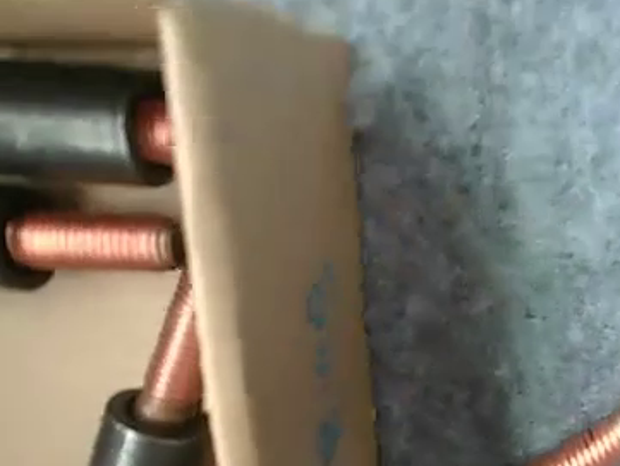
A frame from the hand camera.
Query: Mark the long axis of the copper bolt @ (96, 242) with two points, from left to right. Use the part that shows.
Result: (4, 239) and (181, 245)
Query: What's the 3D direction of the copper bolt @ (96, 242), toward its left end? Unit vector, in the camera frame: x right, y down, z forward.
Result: [-0.96, -0.01, 0.27]
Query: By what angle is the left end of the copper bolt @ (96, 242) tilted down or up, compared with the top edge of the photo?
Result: 2° up.
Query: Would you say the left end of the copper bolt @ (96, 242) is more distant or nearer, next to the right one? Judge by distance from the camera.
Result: More distant.
